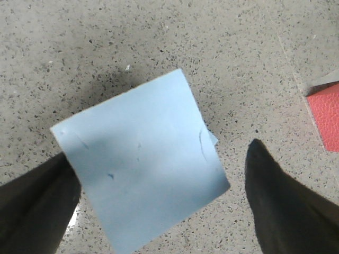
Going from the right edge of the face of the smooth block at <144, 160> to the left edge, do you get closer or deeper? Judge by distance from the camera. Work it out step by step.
Normal (right, down, forward): x=0.25, y=0.01, z=-0.97
Result: closer
